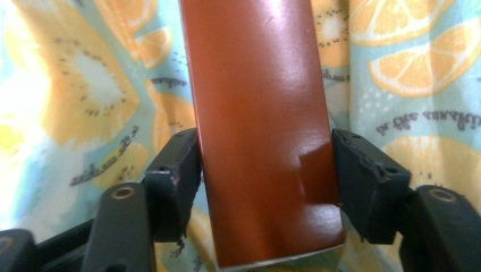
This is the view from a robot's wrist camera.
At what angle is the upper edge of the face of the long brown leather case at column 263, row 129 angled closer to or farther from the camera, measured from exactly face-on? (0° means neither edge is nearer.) Farther by 4°.
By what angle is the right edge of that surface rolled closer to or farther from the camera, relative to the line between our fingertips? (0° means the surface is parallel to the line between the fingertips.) 0°.
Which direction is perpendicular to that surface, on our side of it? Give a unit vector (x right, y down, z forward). (0.01, -0.04, -1.00)
